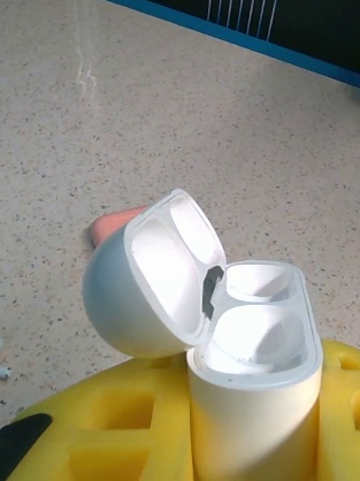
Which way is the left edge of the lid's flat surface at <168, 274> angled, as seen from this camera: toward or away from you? toward me
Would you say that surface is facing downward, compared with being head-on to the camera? no
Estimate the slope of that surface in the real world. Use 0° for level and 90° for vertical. 56 degrees
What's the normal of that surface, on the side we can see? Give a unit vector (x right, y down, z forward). [0.84, -0.47, -0.28]
